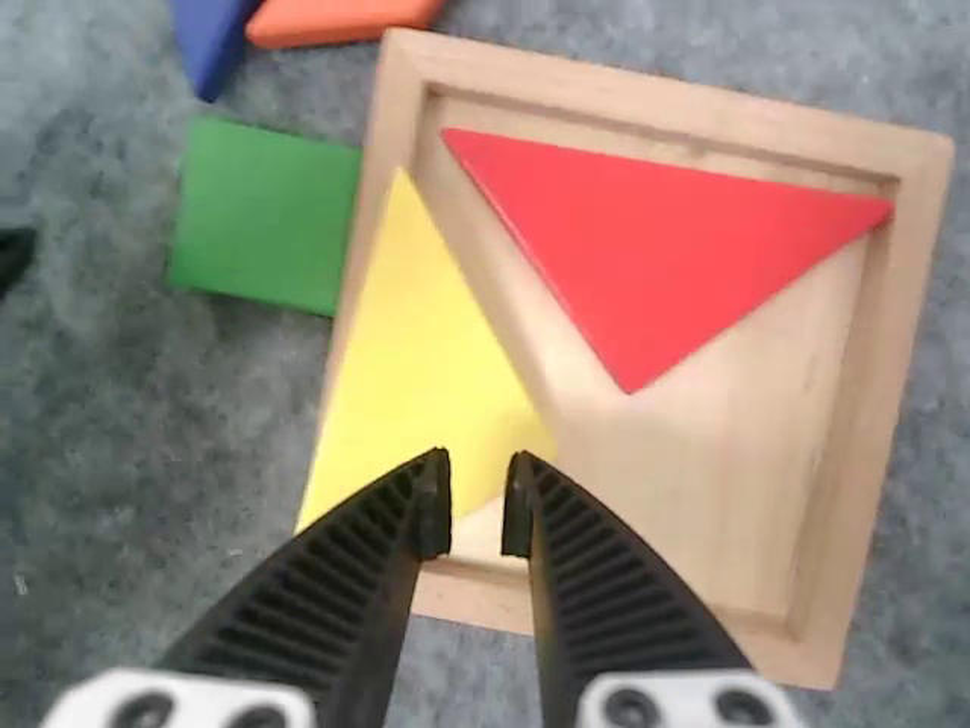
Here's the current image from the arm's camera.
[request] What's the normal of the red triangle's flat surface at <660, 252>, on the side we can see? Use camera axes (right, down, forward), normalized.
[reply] [-0.02, 0.07, -1.00]
